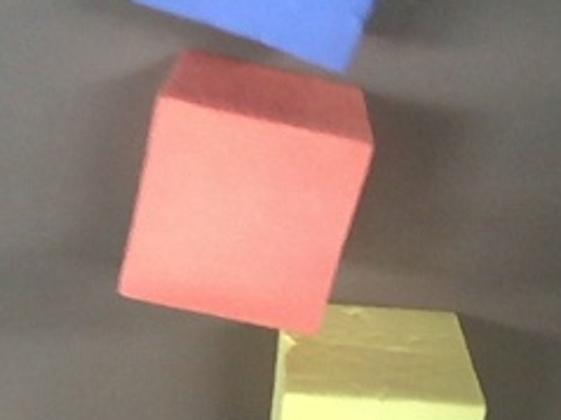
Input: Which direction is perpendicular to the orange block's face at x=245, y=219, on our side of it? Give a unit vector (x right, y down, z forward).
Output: [-0.02, 0.38, -0.93]
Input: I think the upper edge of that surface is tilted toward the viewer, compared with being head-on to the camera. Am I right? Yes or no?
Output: yes
